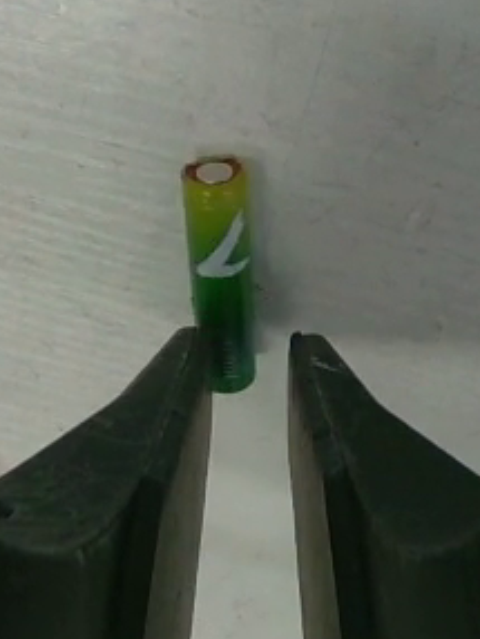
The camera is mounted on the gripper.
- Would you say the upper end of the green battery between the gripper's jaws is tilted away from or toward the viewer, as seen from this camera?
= Toward
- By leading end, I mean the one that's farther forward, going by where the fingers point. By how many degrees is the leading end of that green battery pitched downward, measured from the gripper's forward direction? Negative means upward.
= -75
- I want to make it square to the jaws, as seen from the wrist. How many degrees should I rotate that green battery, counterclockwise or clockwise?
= Turn it CW by 4°
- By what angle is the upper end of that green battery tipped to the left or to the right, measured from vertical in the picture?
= Left by 6°
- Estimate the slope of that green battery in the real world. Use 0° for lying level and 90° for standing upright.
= 1°
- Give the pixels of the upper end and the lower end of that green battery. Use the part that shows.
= column 210, row 157 and column 234, row 392
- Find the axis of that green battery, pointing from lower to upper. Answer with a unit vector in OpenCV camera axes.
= x=-0.07, y=-0.77, z=-0.64
